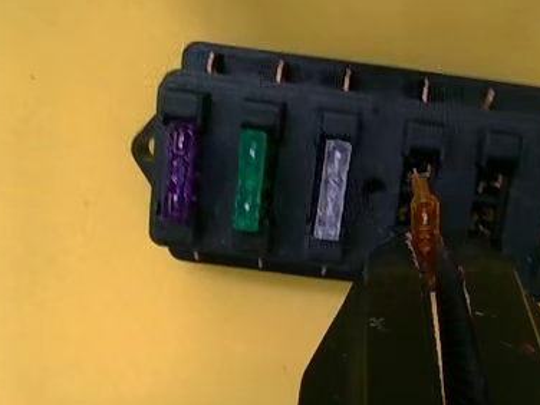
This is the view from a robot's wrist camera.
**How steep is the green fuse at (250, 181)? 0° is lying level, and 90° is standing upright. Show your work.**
Ends: lower (246, 232); upper (254, 130)
Axis, upper to lower (right, down, forward): (-0.08, 0.99, 0.14)
Up: (-0.17, 0.14, -0.97)
Result: 1°

